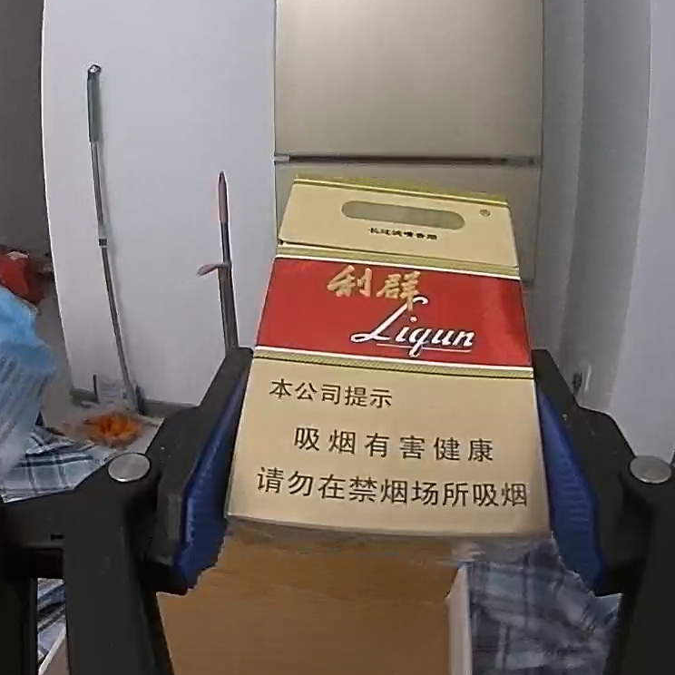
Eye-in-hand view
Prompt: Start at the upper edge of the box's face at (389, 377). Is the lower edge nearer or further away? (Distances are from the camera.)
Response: Nearer.

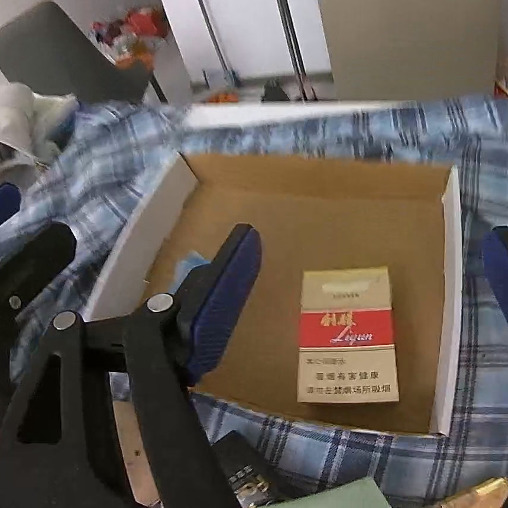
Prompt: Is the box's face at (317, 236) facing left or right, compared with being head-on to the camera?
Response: Left.

